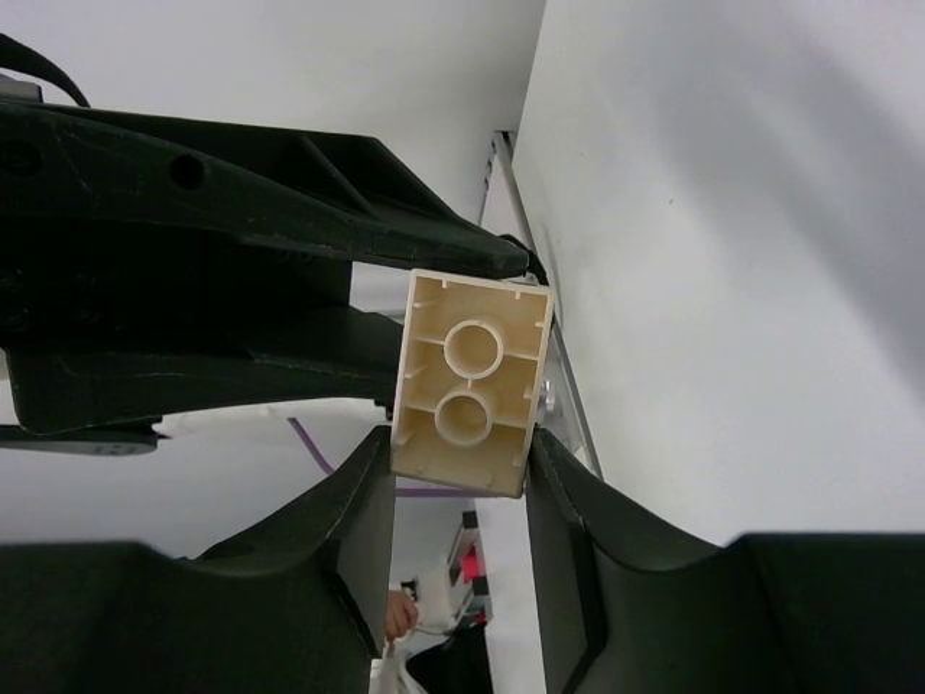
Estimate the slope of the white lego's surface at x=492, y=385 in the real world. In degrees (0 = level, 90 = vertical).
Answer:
72°.
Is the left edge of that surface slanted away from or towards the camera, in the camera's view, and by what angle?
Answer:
5° away.
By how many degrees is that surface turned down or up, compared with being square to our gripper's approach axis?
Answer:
42° up.
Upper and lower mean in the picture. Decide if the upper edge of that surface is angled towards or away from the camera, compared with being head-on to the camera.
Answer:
Towards.
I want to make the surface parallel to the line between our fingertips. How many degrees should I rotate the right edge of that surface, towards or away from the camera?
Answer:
Turn it 7° away from the camera.
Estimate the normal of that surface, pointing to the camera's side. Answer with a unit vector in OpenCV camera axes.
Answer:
[-0.13, 0.11, -0.99]
